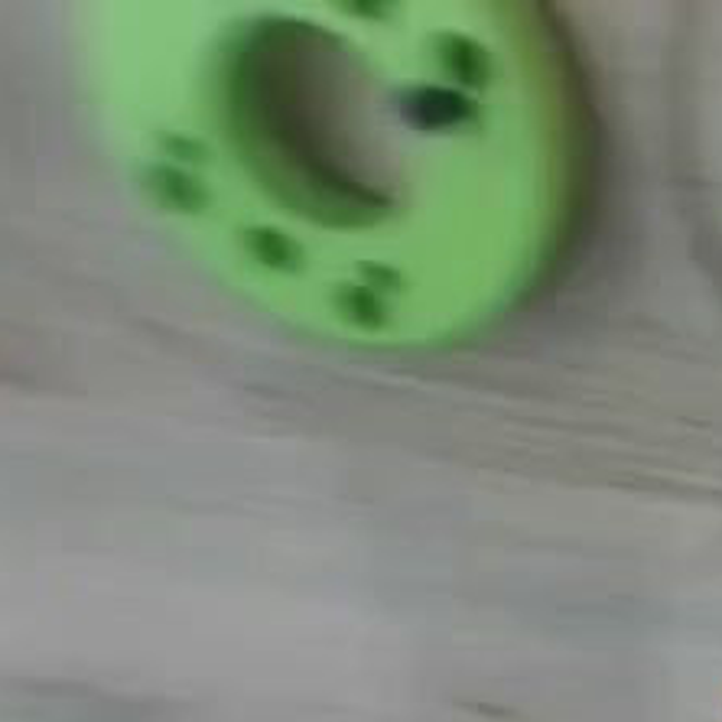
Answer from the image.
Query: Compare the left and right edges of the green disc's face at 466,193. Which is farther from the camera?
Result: left
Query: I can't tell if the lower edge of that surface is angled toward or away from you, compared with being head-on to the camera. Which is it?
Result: away
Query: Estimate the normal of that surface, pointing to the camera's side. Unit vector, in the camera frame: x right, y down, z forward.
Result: (-0.47, 0.42, -0.77)
